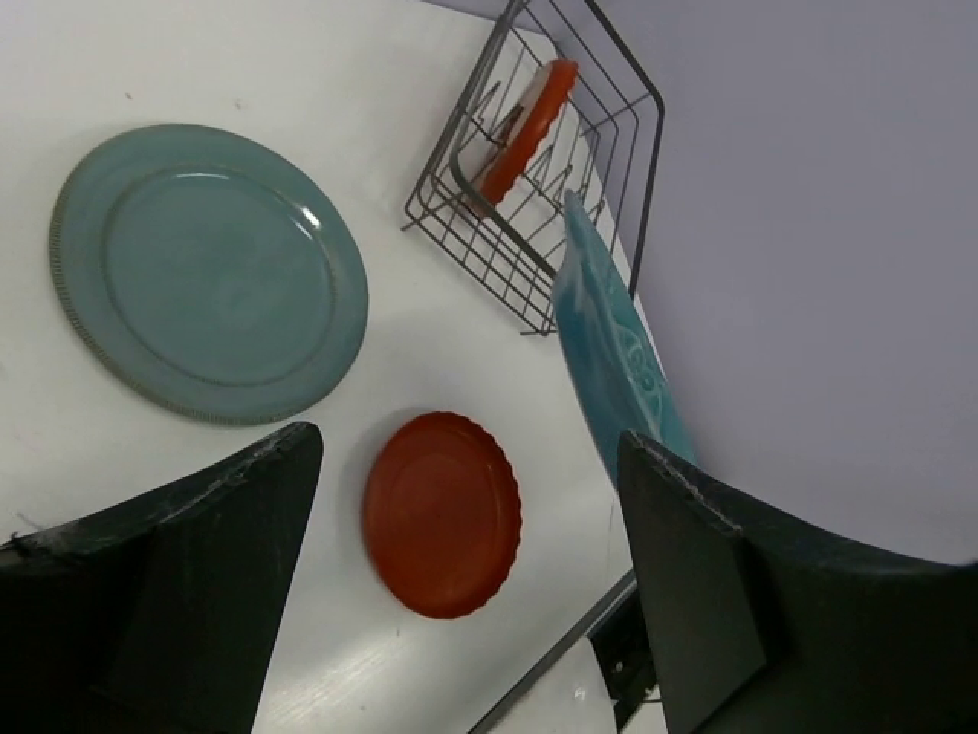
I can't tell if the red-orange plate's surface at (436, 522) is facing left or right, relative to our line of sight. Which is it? Right
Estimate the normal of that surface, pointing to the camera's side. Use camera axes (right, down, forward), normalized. [0.69, -0.23, -0.69]
